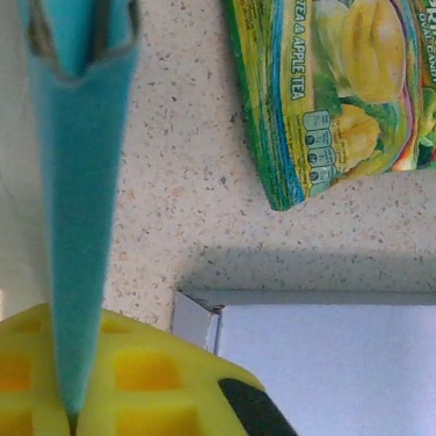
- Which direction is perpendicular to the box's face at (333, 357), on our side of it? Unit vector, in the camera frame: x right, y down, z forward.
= x=0.57, y=0.15, z=-0.81
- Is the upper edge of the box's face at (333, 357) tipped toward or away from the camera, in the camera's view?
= toward
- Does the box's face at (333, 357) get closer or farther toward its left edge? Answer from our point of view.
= closer
